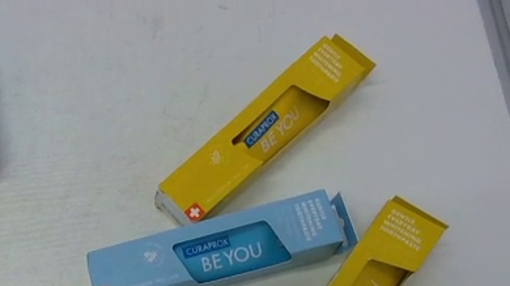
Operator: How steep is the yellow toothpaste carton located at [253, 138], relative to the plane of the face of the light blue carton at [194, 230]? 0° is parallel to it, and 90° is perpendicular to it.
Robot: 4 degrees
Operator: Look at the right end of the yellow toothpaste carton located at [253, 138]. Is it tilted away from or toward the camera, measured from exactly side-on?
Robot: away from the camera
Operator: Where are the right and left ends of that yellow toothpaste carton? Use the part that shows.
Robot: [358, 43] and [165, 216]
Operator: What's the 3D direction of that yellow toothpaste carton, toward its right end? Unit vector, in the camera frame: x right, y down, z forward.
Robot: x=0.64, y=-0.57, z=0.51
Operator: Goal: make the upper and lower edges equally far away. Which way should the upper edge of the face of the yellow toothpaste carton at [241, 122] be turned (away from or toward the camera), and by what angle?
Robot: turn it 30 degrees toward the camera
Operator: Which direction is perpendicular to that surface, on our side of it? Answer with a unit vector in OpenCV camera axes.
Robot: x=0.23, y=-0.45, z=-0.86
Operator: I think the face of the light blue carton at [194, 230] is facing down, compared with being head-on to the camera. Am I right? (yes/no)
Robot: no
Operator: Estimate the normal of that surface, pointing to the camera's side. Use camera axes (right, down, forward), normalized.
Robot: x=0.14, y=-0.48, z=-0.86
